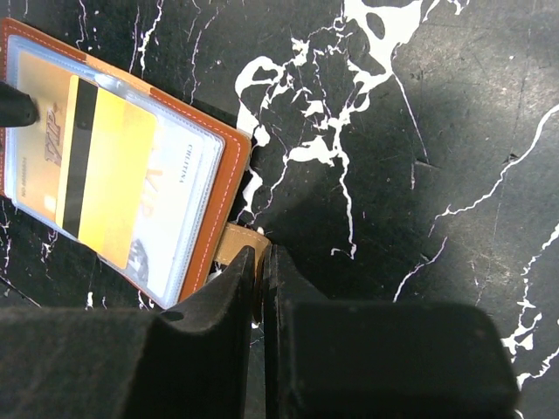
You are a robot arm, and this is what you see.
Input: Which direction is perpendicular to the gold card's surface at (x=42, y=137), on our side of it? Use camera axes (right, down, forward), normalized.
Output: x=-0.41, y=0.25, z=-0.88
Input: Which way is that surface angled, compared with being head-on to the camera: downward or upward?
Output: Down
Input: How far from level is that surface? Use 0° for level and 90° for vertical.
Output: 3°
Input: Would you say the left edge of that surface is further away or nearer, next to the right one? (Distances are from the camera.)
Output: Further away
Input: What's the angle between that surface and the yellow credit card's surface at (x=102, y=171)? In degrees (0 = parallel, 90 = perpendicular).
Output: 1°
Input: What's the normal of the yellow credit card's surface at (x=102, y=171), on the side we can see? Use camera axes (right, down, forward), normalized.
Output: x=-0.41, y=0.24, z=-0.88
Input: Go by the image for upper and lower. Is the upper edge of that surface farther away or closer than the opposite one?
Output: Closer
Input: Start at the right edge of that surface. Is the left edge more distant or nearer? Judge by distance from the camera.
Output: More distant
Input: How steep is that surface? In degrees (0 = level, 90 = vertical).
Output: 3°
